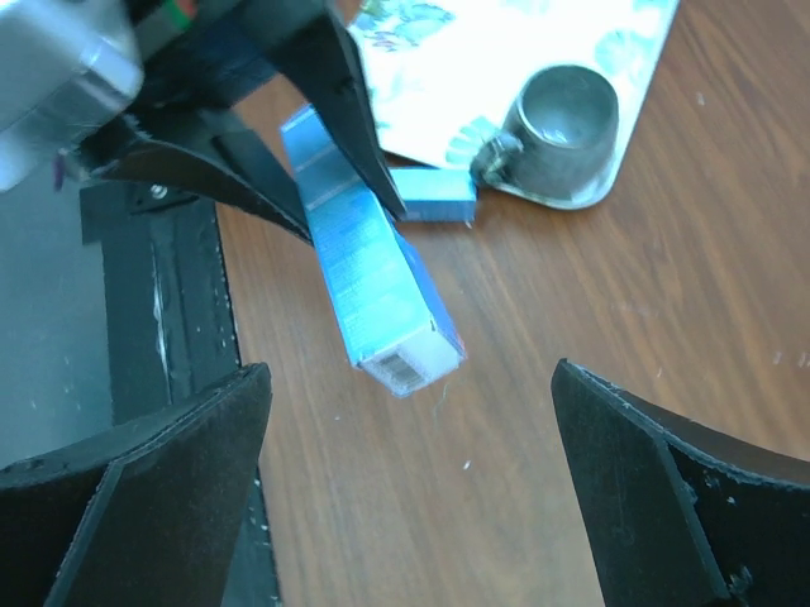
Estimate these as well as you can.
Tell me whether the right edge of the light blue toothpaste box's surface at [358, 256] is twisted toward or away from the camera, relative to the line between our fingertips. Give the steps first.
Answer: Normal (right, down, forward): [-0.40, -0.48, -0.78]
Line between the fingertips: [1.00, 0.00, -0.02]
Result: Toward.
